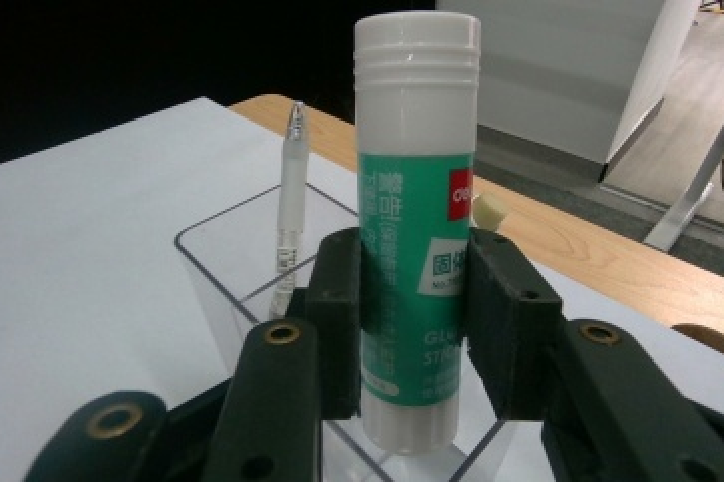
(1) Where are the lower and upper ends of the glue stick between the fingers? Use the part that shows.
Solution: (411, 453) and (418, 11)
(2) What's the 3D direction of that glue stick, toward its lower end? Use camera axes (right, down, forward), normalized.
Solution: (0.02, 0.97, 0.25)
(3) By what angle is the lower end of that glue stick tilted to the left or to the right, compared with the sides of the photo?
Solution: Left by 1°.
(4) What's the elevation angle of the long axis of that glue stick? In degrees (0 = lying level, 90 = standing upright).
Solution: 64°.
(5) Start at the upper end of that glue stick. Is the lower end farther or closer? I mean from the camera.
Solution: Farther.
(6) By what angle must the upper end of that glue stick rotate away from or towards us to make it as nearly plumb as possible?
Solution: Turn it towards us by 26°.
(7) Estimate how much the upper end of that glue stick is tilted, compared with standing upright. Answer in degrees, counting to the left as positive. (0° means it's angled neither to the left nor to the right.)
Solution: 4
